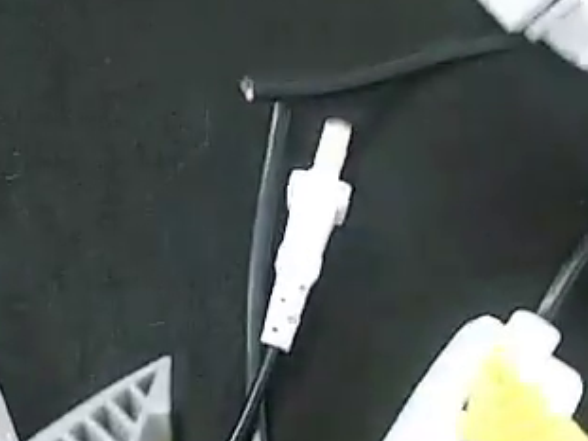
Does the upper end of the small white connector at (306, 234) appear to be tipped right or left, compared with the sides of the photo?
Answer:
Right
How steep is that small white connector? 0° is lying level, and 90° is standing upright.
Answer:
16 deg
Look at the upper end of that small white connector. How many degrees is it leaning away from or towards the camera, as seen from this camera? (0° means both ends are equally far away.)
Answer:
5 deg away
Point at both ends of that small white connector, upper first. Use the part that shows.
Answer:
(340, 119) and (274, 348)
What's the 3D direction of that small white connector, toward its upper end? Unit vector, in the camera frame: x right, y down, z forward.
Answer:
x=0.28, y=-0.96, z=0.09
